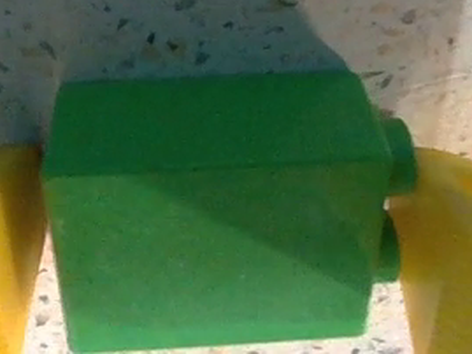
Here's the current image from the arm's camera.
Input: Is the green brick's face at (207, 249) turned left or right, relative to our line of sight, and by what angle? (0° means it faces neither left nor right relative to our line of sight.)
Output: right by 6 degrees
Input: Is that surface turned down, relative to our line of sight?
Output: yes
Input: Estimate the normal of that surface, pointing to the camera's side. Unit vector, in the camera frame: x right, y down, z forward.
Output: [0.10, 0.71, -0.70]
